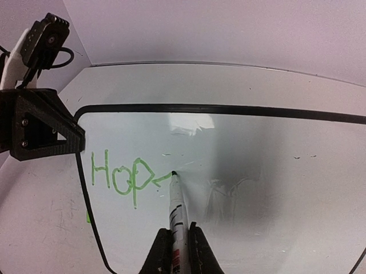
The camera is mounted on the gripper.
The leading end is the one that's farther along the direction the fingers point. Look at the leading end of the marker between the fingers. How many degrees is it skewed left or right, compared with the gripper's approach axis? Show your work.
Ends: upper (174, 171); lower (183, 273)
Axis, lower to upper (right, down, forward): x=-0.08, y=-0.26, z=0.96
Fingers: x=-0.02, y=-0.44, z=0.90
Result: Left by 3°

